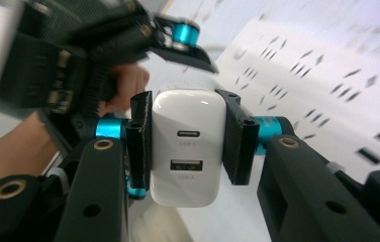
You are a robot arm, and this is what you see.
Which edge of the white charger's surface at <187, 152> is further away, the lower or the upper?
the lower edge
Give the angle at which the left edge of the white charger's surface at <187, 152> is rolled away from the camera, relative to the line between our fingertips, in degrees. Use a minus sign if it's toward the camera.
3
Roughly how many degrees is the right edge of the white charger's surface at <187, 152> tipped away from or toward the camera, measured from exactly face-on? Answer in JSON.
{"direction": "away", "degrees": 3}
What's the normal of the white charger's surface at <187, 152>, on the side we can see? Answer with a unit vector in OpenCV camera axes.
x=0.06, y=0.23, z=-0.97
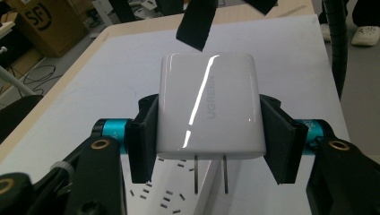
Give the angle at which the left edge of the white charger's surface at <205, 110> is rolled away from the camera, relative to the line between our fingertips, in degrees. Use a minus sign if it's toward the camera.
3
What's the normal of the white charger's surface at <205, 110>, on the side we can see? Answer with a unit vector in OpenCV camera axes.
x=-0.05, y=-0.35, z=-0.93
